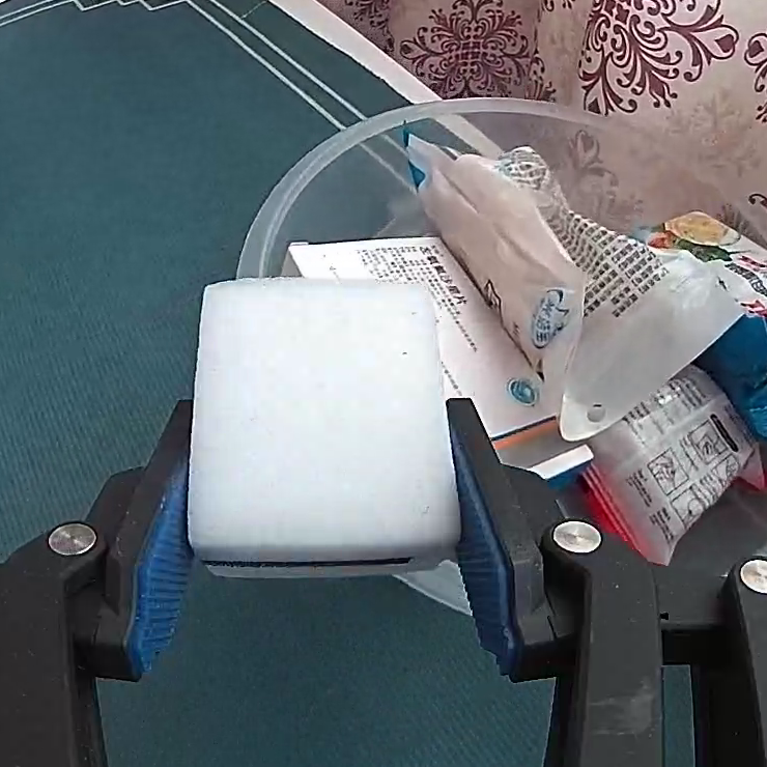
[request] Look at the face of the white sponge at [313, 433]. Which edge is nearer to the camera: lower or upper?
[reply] the lower edge
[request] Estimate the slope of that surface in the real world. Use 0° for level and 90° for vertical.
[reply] 7°
